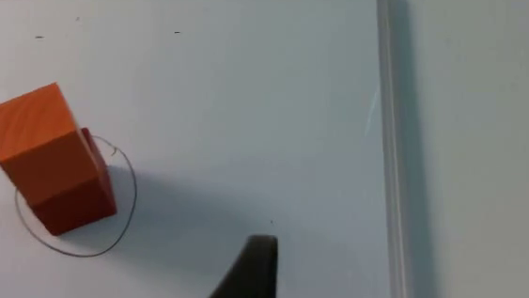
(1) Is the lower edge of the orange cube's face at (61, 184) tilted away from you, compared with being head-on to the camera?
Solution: Yep
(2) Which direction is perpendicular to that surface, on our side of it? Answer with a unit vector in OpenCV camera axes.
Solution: [0.41, 0.72, -0.56]
